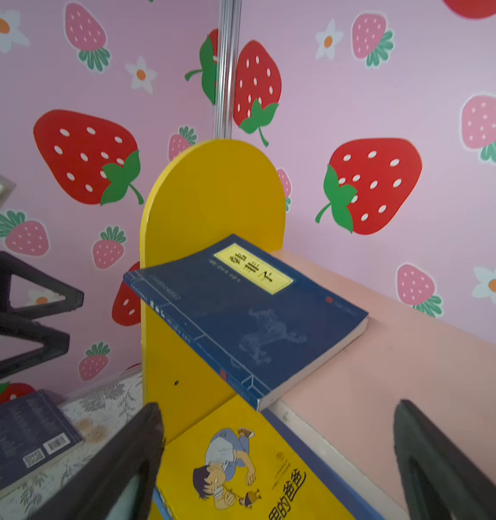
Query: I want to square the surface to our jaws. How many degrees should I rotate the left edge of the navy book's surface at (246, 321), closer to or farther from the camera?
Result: turn it farther from the camera by 6 degrees
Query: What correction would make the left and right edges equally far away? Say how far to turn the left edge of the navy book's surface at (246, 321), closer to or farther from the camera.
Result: turn it farther from the camera by 5 degrees
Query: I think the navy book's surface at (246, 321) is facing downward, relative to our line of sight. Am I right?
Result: no
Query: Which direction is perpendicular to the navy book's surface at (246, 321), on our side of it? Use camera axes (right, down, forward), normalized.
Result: x=0.06, y=-0.91, z=-0.41
